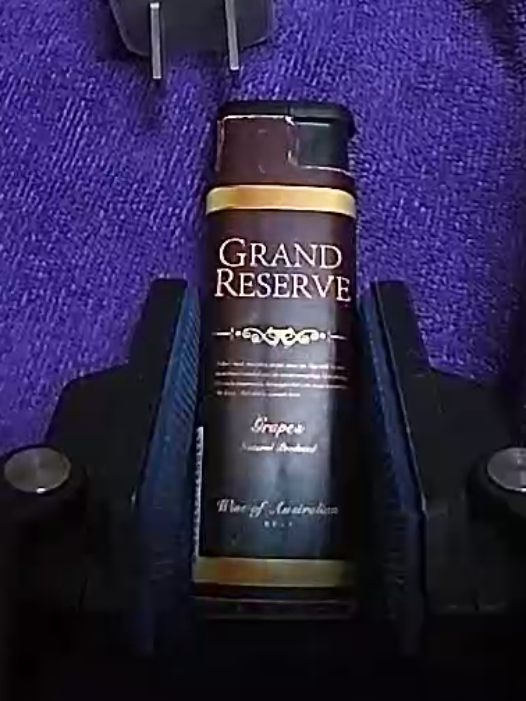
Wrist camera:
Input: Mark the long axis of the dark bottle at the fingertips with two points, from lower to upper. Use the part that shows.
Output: (274, 592) and (279, 103)
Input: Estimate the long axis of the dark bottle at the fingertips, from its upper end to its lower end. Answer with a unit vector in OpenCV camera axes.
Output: (-0.02, 0.97, -0.24)
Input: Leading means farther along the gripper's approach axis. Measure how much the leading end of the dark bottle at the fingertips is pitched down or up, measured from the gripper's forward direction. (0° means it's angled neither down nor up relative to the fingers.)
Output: up by 44°
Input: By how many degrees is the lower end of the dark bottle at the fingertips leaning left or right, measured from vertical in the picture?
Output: left by 1°
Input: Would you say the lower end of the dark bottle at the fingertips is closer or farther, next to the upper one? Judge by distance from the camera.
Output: closer
